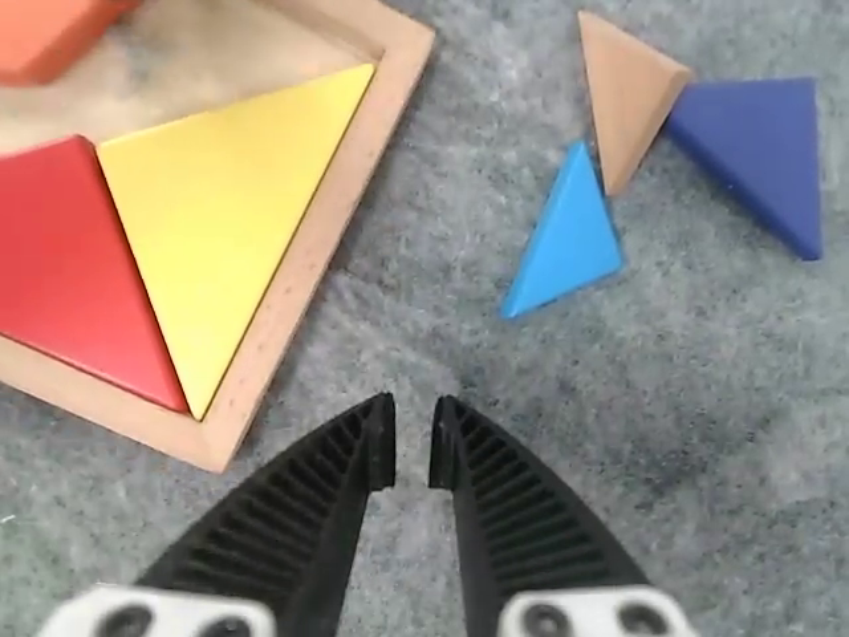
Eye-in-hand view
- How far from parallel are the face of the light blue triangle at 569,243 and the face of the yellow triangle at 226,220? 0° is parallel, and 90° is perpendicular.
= 4°
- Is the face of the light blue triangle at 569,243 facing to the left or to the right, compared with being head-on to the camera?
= right
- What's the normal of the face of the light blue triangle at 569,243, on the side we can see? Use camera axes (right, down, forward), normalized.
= [0.13, 0.09, -0.99]
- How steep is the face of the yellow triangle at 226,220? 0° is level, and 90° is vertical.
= 1°
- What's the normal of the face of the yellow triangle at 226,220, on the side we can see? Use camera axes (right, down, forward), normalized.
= [0.09, 0.02, -1.00]
